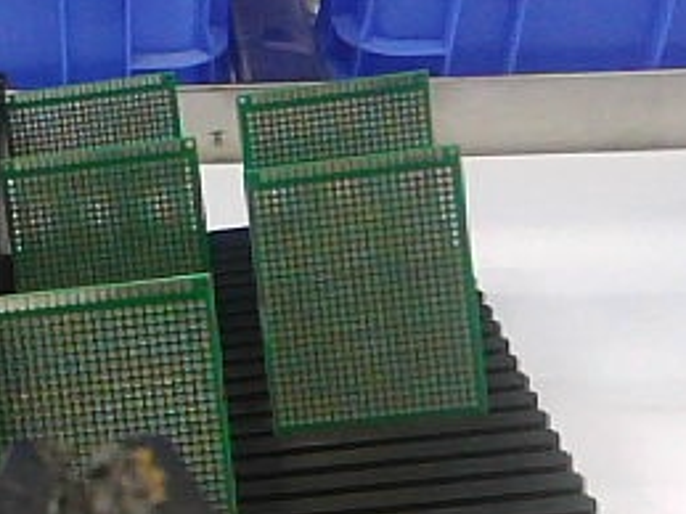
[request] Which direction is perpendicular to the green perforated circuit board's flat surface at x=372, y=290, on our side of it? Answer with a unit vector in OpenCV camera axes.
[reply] (0.18, 0.12, -0.98)
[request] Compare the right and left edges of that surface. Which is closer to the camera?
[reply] Left.
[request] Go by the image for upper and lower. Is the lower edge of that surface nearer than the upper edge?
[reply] No.
